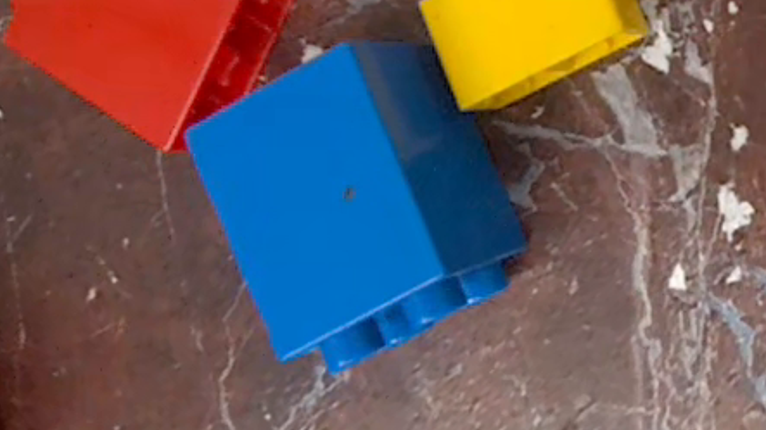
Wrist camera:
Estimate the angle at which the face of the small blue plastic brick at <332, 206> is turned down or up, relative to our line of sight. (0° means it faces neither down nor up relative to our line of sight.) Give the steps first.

Normal (right, down, forward): x=-0.50, y=0.11, z=-0.86
Result: Down by 7°

